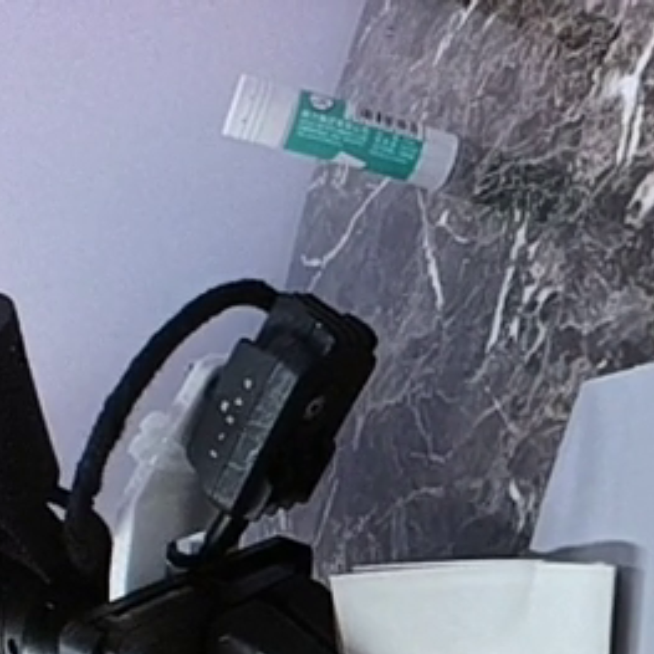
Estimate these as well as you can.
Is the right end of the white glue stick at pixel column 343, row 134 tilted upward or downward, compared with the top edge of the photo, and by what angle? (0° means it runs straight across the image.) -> downward by 15 degrees
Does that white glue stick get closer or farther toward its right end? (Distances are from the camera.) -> farther
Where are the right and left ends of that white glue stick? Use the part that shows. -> column 454, row 167 and column 230, row 105
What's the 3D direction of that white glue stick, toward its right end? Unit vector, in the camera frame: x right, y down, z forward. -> (0.96, 0.21, 0.20)
